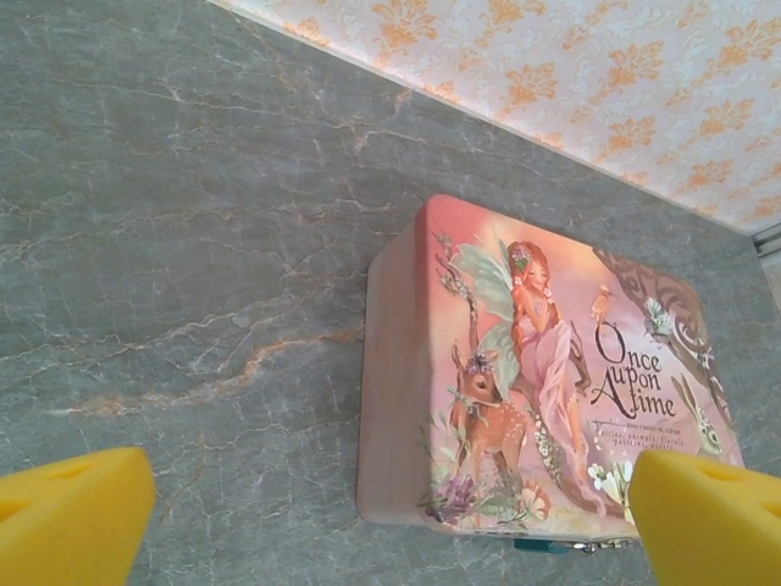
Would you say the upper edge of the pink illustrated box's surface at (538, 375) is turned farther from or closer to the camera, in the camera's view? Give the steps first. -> Normal (right, down, forward): x=0.46, y=-0.37, z=-0.81
Result: farther
